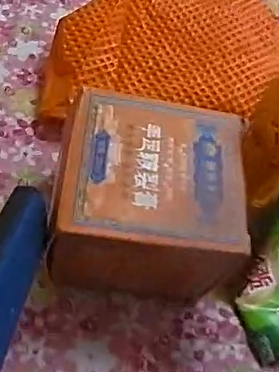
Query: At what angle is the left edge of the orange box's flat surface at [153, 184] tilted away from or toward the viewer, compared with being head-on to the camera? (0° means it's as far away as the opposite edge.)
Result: 11° toward the viewer
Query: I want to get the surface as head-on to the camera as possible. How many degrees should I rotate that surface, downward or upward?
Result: turn it 25° downward
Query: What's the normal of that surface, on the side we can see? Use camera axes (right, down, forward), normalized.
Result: x=0.16, y=-0.41, z=-0.90
